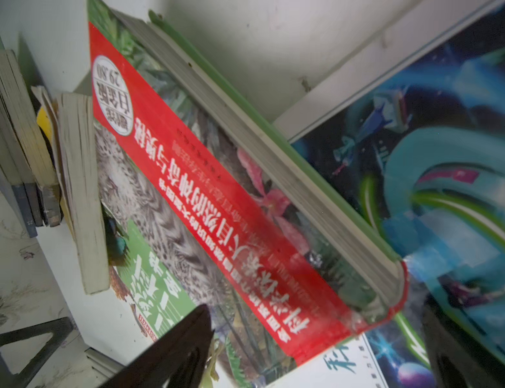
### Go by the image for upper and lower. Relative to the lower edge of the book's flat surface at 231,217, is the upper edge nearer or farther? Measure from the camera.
nearer

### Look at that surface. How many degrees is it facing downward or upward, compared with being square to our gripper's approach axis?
up by 7°

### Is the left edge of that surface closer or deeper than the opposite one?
deeper

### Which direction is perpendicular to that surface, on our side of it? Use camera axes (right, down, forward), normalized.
[-0.65, 0.29, -0.70]

